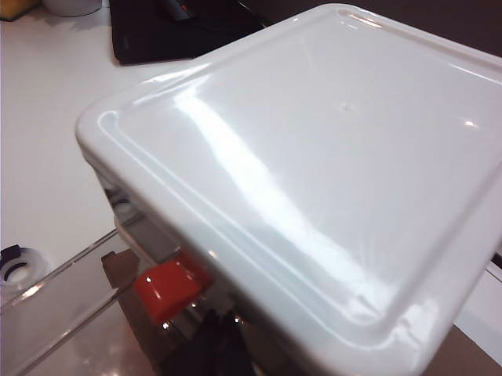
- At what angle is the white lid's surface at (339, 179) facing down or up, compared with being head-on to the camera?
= up by 44 deg
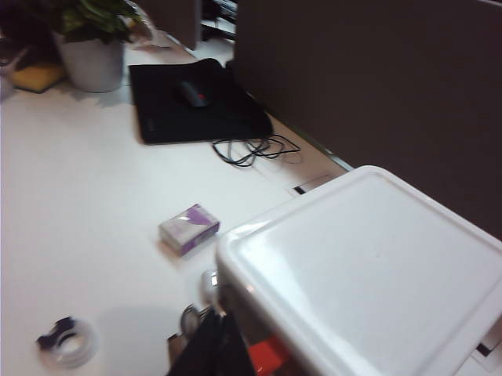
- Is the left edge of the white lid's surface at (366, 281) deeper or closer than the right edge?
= closer
